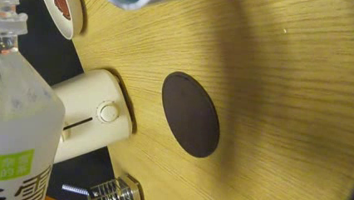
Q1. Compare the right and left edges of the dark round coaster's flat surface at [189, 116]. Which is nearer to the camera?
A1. right

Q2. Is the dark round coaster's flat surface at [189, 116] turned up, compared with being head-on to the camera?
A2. nope

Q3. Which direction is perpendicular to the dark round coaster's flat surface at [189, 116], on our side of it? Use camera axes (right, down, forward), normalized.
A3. x=-0.74, y=0.39, z=-0.55

